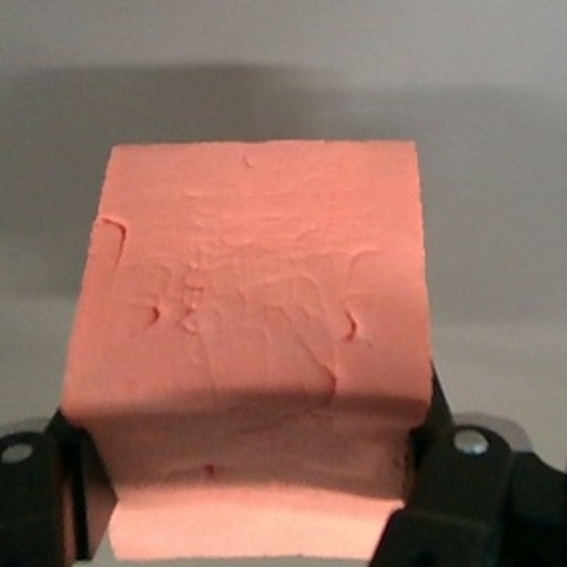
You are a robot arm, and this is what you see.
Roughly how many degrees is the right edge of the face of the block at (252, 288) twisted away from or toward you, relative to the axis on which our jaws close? Toward by 2°.
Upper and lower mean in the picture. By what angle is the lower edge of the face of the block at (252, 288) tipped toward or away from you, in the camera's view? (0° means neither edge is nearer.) Toward by 33°.
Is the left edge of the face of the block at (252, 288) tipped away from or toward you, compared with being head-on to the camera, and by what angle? Away by 6°.
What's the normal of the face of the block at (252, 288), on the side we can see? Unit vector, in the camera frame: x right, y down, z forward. [-0.06, -0.54, -0.84]
